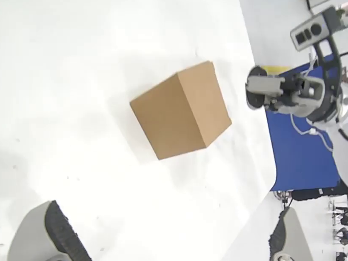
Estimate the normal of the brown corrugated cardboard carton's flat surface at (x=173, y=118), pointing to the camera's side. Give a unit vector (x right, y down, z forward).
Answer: (-0.48, 0.35, -0.80)
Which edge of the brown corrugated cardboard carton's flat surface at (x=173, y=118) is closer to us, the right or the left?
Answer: The right edge
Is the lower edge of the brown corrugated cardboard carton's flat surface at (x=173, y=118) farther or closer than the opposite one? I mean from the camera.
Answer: Farther
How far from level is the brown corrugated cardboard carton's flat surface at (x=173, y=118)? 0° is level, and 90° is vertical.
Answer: 86°
